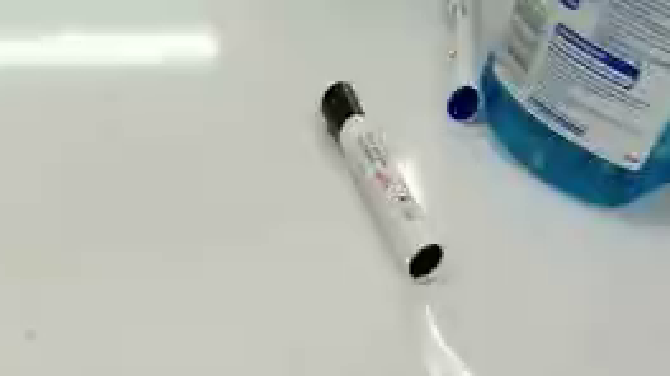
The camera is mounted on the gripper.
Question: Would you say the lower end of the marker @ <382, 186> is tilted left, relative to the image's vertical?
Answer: No

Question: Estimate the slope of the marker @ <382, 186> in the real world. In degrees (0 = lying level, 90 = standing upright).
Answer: 0 degrees

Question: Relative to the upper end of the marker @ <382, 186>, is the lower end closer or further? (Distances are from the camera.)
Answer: Closer

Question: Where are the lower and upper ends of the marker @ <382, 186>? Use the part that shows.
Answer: <431, 275> and <327, 88>

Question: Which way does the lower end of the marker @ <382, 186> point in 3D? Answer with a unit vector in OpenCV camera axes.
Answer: x=0.36, y=0.55, z=-0.75

